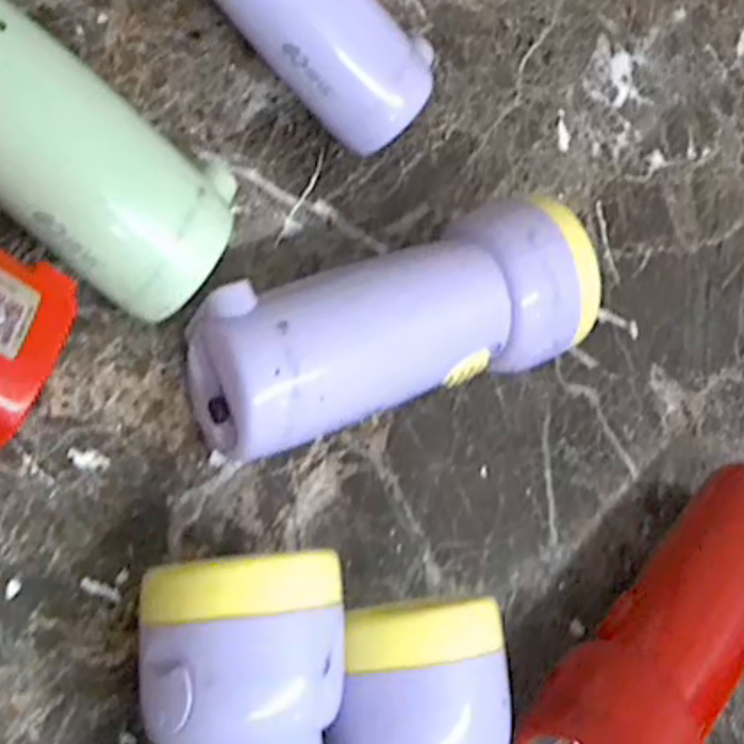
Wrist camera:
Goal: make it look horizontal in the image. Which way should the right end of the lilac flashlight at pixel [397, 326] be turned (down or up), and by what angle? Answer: turn it down by 21°
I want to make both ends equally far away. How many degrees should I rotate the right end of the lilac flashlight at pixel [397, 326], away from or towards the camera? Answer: turn it towards the camera by 34°
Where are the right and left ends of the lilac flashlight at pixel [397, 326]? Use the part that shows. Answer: [595, 252] and [191, 403]
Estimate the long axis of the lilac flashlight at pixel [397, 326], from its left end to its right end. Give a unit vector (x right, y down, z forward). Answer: (0.80, -0.28, 0.53)
